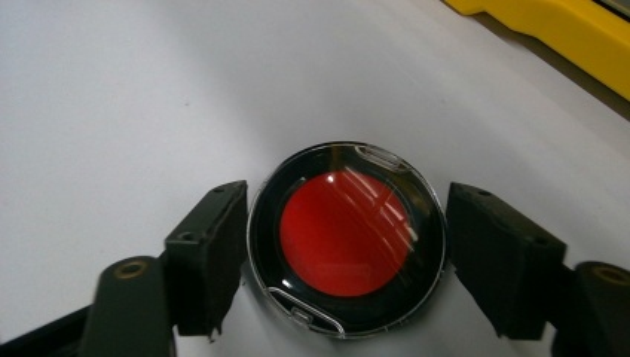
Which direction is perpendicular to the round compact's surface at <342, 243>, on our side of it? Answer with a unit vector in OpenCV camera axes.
x=-0.03, y=-0.39, z=-0.92
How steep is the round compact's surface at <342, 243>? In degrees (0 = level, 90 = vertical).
3 degrees
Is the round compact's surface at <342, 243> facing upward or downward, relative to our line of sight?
up
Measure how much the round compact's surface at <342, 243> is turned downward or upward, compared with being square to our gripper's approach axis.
up by 41 degrees
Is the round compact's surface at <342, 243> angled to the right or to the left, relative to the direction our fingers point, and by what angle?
left by 3 degrees
